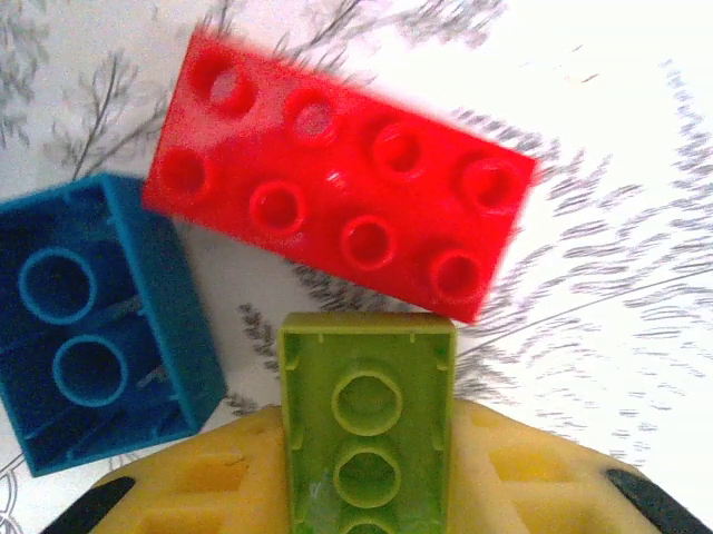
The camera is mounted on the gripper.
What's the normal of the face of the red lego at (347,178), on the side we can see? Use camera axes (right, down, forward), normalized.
(0.00, 0.15, -0.99)
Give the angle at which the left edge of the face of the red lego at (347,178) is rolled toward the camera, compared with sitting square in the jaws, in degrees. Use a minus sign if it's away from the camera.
1
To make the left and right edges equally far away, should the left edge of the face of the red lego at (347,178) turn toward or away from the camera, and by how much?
turn it toward the camera by 1 degree
